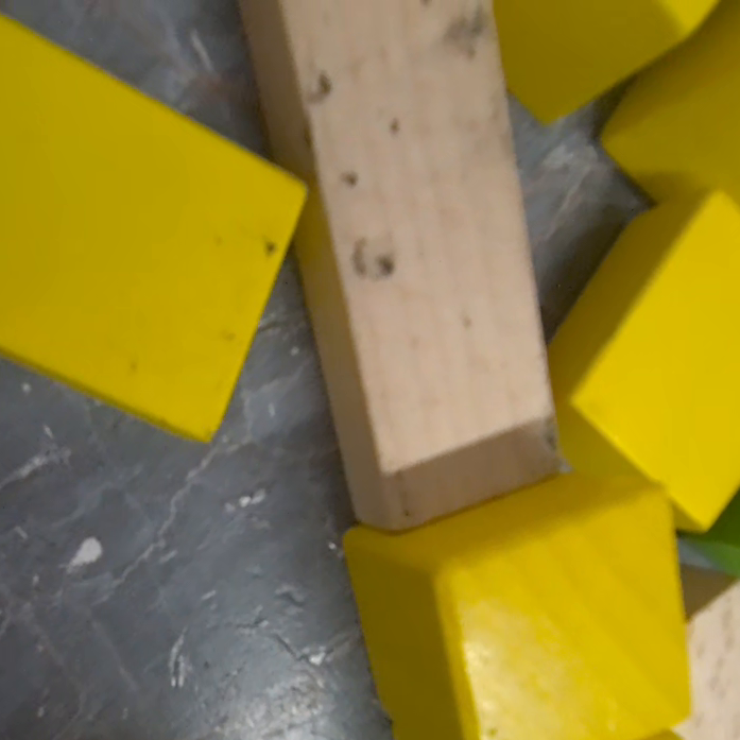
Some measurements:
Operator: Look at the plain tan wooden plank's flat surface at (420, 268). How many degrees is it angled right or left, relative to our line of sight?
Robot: 26 degrees right.
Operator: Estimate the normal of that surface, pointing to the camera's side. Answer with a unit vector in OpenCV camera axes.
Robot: x=0.38, y=-0.07, z=-0.92
